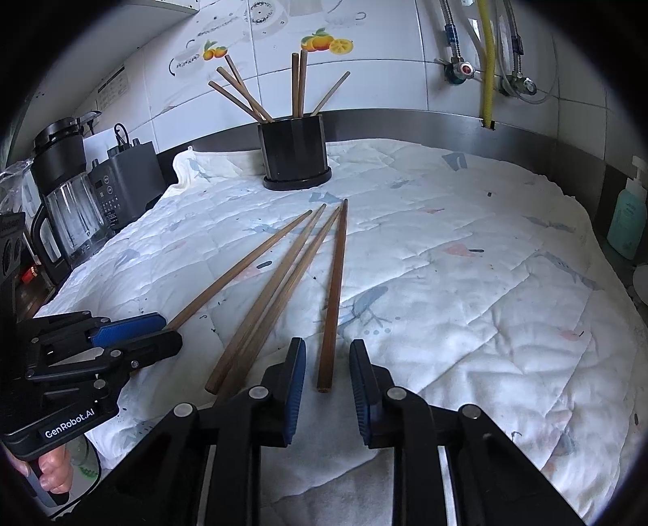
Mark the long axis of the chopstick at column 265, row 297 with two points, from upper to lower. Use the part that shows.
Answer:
column 325, row 204 and column 209, row 392
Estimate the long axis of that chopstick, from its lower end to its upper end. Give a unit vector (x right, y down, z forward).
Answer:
(0.26, -0.57, 0.78)
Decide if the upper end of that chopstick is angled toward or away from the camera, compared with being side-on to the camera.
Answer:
away from the camera
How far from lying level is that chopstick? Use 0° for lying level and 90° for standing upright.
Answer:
1 degree
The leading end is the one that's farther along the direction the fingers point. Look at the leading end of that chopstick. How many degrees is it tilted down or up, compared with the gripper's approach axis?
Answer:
25 degrees up
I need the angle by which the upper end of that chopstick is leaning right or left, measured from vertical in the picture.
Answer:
32 degrees right
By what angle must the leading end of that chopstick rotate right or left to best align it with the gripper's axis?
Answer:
turn it 16 degrees left
